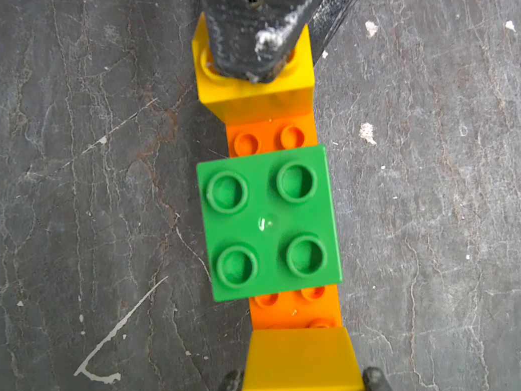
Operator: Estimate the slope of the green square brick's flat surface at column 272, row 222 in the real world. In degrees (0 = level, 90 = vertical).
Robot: 6°
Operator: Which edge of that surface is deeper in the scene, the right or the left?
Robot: The left edge
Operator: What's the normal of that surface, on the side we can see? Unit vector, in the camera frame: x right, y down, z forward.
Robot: [-0.19, 0.05, -0.98]
